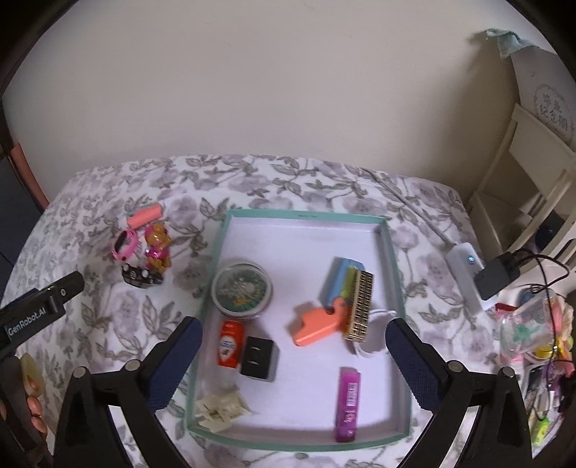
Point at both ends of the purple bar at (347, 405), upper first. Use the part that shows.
(349, 367) and (344, 442)
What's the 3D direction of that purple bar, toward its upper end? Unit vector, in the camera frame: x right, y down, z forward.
x=0.10, y=-0.78, z=0.62
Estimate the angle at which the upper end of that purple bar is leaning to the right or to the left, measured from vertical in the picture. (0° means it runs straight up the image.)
4° right
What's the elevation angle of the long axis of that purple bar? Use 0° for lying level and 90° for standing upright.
1°
